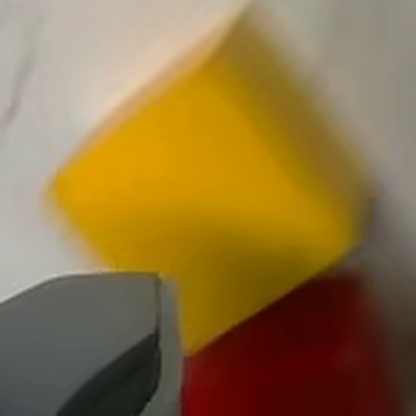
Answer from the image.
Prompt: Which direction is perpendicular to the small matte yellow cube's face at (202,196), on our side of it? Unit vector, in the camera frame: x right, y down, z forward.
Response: x=-0.17, y=0.32, z=-0.93

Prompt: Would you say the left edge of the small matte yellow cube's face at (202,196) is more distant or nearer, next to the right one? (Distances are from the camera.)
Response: more distant

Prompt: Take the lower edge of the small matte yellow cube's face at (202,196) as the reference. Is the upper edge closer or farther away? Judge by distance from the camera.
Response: closer

